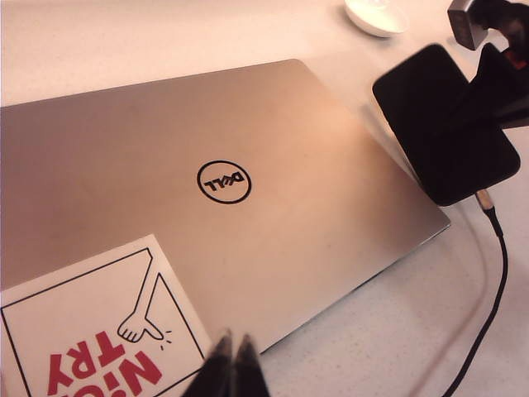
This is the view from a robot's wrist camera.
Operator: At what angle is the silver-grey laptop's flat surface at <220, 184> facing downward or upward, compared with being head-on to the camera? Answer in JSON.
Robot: {"direction": "up", "degrees": 38}
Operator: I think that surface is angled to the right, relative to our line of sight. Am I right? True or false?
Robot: True.
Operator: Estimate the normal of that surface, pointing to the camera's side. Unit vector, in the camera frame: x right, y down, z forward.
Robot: [0.27, -0.58, -0.77]
